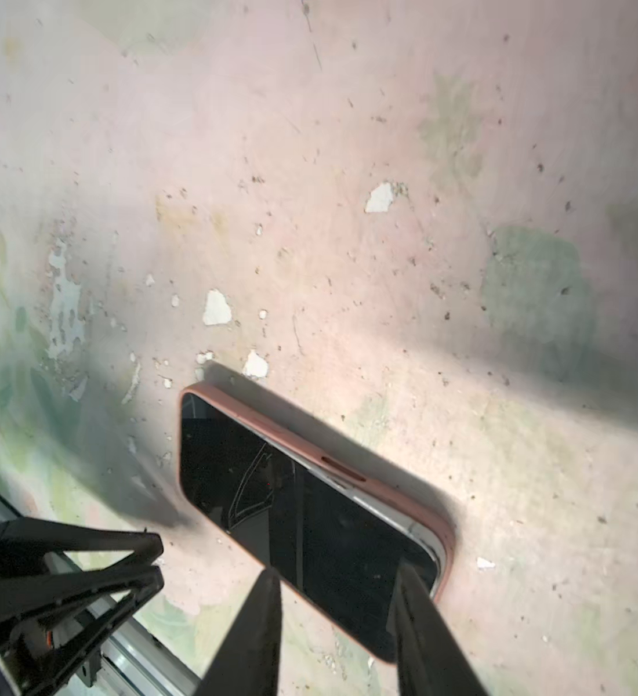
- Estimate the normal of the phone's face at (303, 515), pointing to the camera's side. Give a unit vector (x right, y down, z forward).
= (-0.53, 0.19, -0.82)
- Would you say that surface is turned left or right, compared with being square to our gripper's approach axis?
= Left.
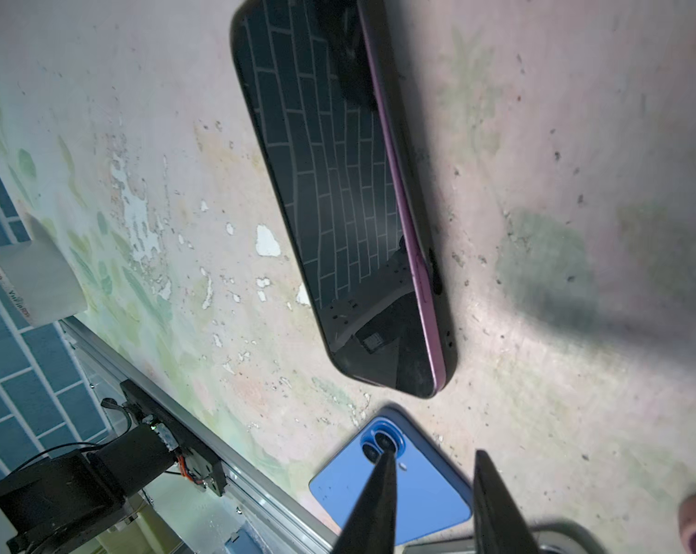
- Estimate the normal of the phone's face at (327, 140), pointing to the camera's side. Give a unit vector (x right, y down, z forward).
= (-0.27, 0.37, -0.89)
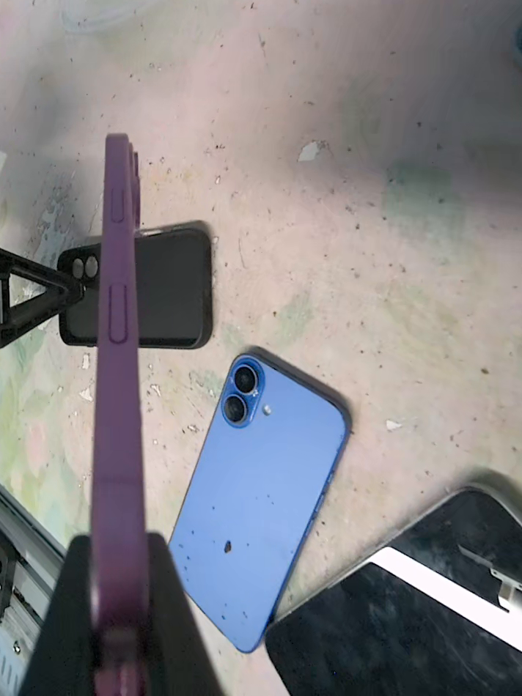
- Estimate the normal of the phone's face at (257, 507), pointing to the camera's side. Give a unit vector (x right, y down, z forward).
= (-0.51, 0.04, -0.86)
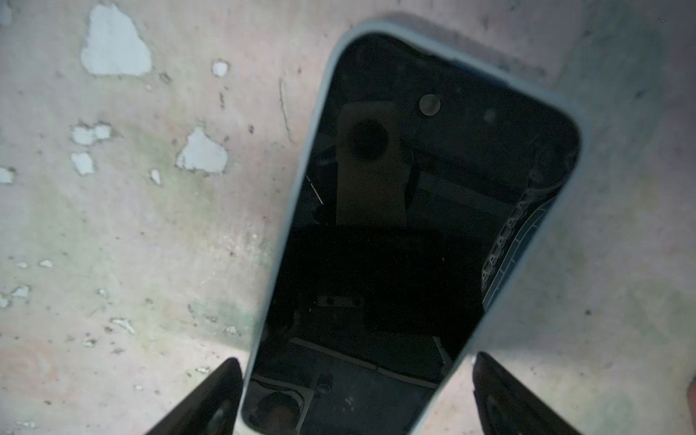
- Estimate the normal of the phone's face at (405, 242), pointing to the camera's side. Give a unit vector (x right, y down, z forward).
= (-0.04, 0.26, -0.96)
